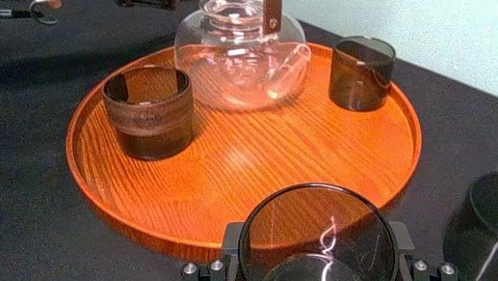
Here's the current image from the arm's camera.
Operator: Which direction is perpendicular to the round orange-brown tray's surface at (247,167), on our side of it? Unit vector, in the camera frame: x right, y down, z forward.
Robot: x=-0.02, y=-0.78, z=-0.62
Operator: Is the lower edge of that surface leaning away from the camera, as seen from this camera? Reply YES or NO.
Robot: NO
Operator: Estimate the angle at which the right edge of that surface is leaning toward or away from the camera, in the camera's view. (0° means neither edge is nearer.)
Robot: 2 degrees toward the camera
